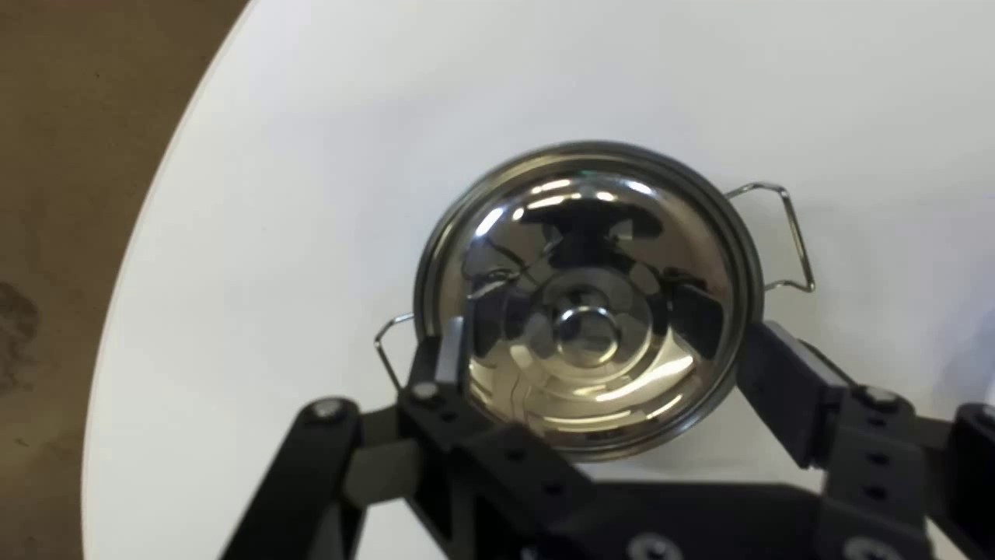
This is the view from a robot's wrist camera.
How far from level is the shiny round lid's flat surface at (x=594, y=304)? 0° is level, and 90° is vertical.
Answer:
4°
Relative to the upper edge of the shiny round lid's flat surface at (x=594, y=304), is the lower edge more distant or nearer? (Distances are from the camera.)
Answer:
more distant
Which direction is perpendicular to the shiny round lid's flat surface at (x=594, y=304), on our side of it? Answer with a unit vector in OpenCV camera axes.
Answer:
(-0.09, 0.22, -0.97)
